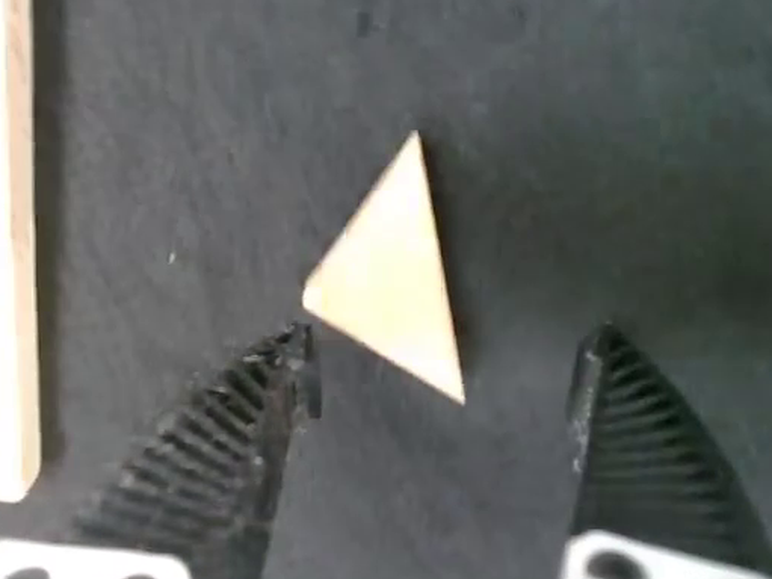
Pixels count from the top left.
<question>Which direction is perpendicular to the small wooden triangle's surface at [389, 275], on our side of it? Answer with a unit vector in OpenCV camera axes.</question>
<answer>[-0.06, 0.46, -0.89]</answer>
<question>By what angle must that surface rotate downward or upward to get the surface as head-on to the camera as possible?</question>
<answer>turn it up by 26 degrees</answer>
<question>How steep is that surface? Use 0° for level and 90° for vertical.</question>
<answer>3 degrees</answer>
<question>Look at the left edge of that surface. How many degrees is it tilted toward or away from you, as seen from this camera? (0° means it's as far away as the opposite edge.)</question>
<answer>away by 3 degrees</answer>
